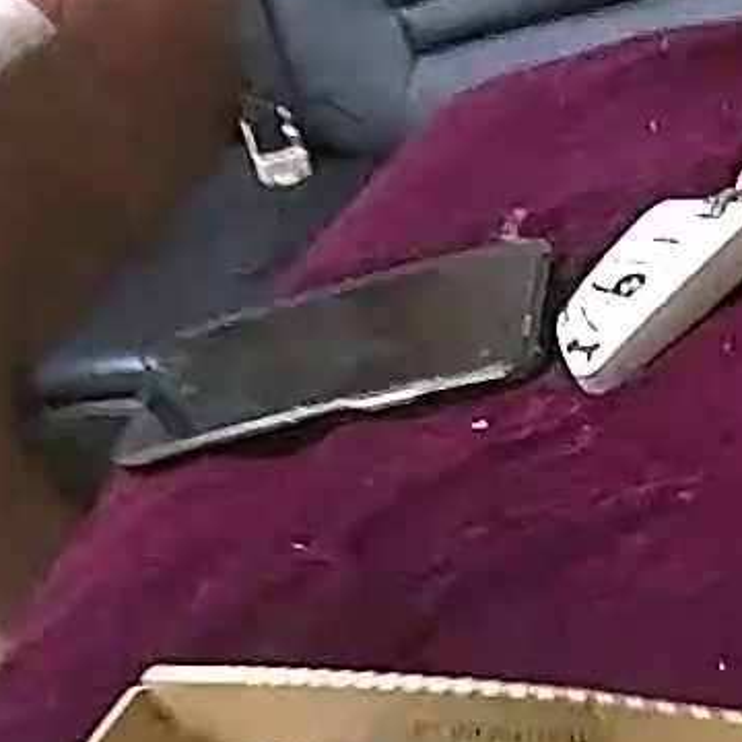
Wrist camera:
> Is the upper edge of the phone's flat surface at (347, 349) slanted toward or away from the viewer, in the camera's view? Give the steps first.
Normal (right, down, forward): x=-0.43, y=-0.73, z=-0.53
Result: Away from the viewer.
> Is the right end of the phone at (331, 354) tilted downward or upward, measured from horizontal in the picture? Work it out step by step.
Ends: right (564, 297); left (103, 426)
Result: Upward.
